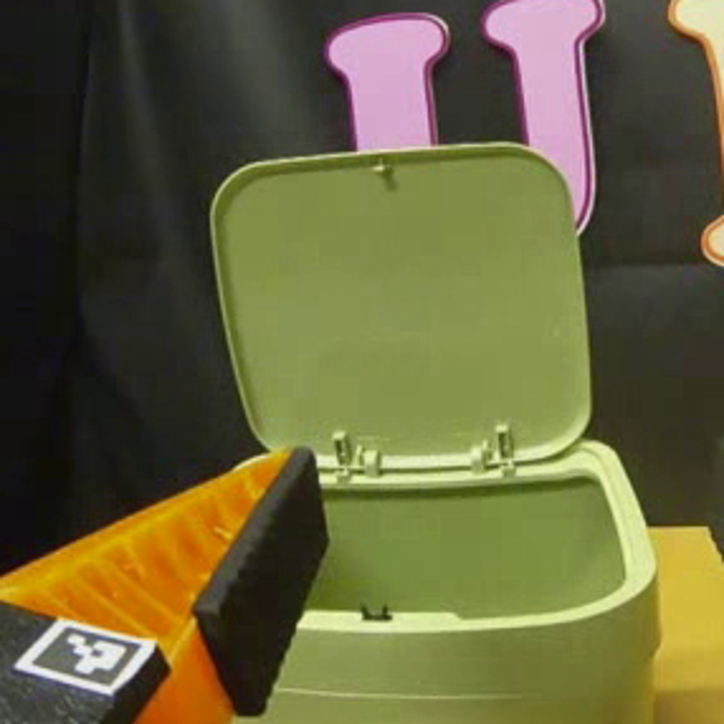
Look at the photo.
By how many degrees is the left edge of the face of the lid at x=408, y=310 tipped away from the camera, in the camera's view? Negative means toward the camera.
5
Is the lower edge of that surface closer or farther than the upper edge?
Farther
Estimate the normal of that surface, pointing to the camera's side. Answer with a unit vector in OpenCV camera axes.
[-0.13, 0.39, -0.91]
